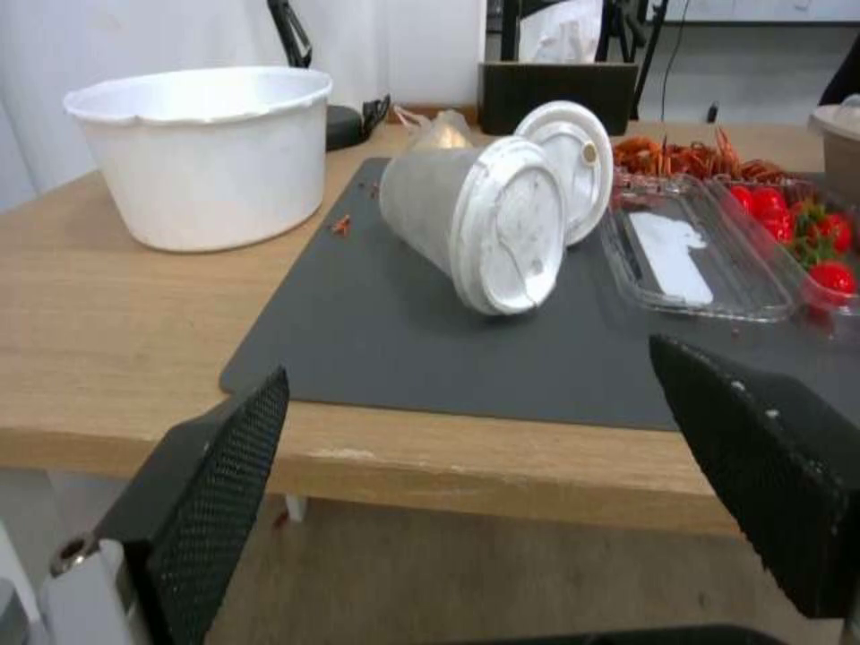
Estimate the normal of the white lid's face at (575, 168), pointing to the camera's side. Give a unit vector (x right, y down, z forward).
x=-0.05, y=0.26, z=-0.96
